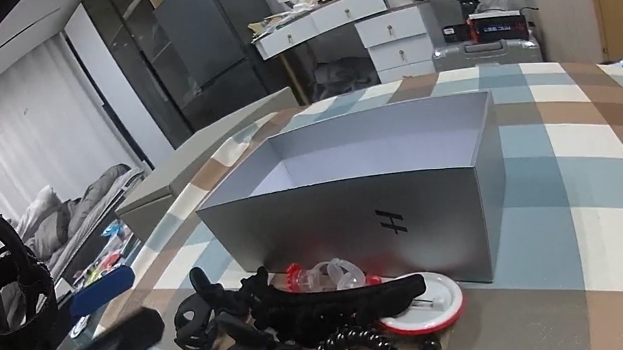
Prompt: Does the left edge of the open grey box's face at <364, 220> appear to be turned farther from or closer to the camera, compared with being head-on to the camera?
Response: farther

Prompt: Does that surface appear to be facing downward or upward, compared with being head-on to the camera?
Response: down

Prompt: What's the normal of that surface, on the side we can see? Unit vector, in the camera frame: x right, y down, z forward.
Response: [-0.46, 0.54, -0.70]

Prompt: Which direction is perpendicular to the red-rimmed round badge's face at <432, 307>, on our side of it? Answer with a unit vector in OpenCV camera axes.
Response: [-0.31, -0.91, -0.28]

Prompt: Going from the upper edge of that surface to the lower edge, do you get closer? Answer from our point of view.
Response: yes

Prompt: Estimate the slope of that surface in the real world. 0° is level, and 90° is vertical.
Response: 11°

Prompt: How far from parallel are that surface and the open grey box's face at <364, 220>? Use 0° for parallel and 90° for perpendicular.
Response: 81°

